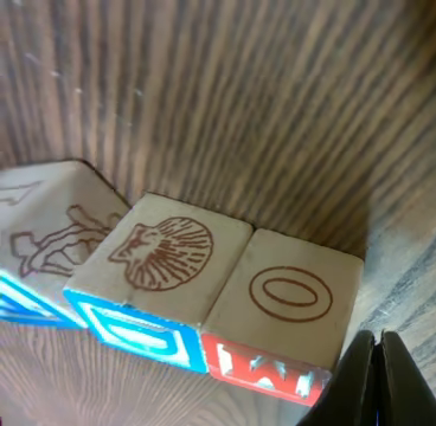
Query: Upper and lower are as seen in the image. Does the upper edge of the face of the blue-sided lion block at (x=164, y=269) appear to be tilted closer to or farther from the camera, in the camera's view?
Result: farther
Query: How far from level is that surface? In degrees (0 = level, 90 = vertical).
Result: 89 deg
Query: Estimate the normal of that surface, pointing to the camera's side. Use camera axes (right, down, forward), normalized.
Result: (-0.06, -0.63, -0.77)
